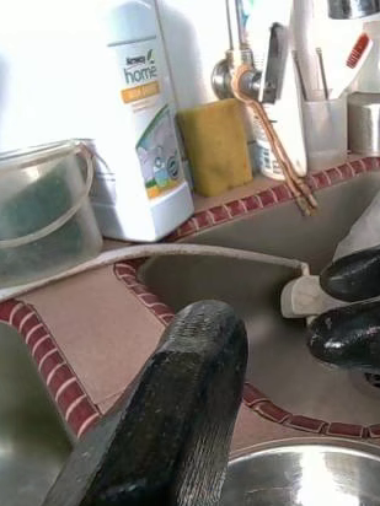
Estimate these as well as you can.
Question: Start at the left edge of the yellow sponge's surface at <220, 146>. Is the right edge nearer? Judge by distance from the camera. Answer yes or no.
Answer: No

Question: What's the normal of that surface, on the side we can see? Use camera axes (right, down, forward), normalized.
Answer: x=0.44, y=0.23, z=-0.87

